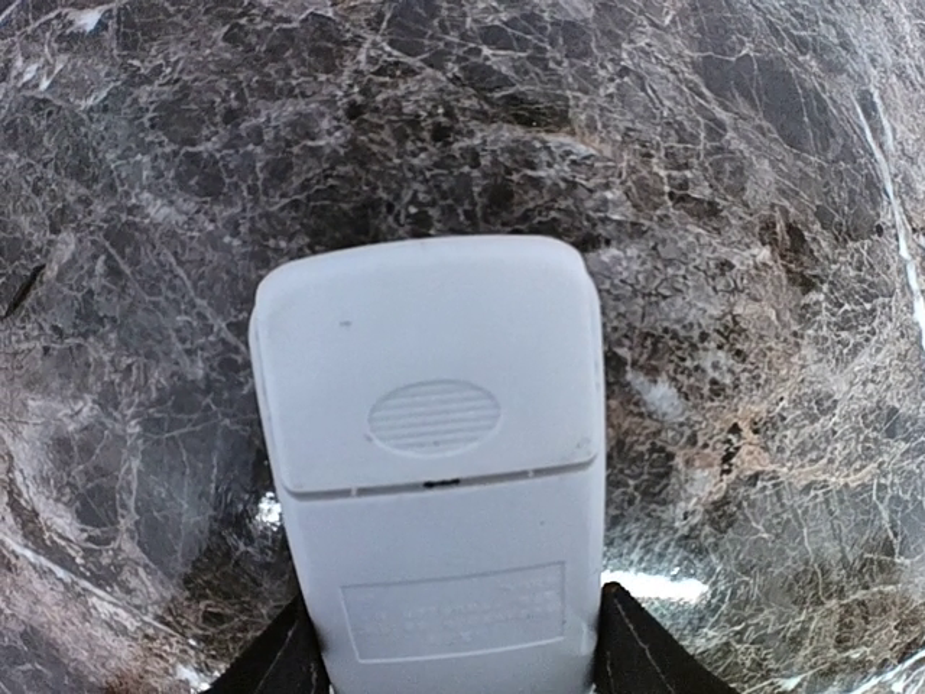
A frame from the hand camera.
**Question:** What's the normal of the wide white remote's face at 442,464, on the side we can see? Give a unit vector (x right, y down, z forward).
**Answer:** [0.08, 0.15, -0.99]

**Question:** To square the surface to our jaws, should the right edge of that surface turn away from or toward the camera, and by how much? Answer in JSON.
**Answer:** {"turn": "toward", "degrees": 4}

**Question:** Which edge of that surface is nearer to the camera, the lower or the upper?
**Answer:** upper

